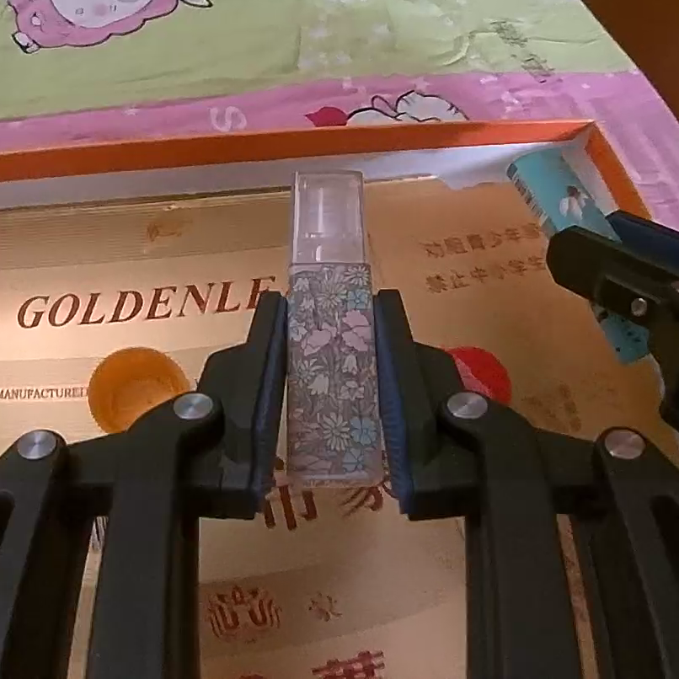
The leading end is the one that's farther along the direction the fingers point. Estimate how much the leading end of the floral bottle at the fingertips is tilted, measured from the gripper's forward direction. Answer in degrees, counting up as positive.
36
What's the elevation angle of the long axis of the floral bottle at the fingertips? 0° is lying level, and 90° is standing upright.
0°
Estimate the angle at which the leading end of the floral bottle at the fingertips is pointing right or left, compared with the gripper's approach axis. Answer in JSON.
{"direction": "left", "degrees": 2}
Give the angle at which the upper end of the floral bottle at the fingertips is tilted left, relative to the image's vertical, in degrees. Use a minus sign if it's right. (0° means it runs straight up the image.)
2
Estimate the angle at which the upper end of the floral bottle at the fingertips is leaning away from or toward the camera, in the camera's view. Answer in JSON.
{"direction": "away", "degrees": 23}
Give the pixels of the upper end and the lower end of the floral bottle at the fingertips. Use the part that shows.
(325,170) and (335,493)
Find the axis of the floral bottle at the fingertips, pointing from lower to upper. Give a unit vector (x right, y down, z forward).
x=-0.04, y=-0.94, z=0.35
